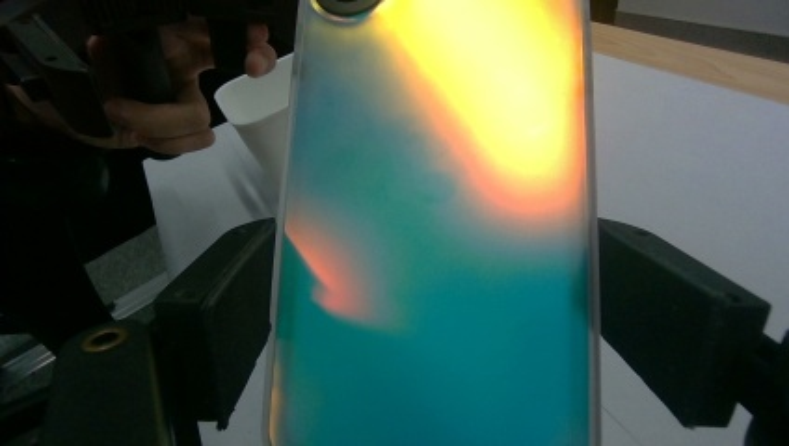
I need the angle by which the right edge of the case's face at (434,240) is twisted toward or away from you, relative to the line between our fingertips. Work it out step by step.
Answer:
Normal (right, down, forward): [-0.06, -0.10, -0.99]
Line between the fingertips: [1.00, 0.01, 0.01]
Result: 4° toward
